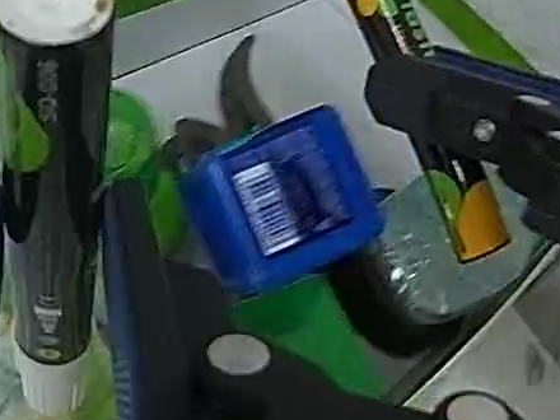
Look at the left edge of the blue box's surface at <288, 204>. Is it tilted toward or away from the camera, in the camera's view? Toward.
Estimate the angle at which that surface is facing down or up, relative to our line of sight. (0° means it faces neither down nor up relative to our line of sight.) Up by 10°.
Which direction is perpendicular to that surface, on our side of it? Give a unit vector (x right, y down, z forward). [0.30, -0.16, -0.94]
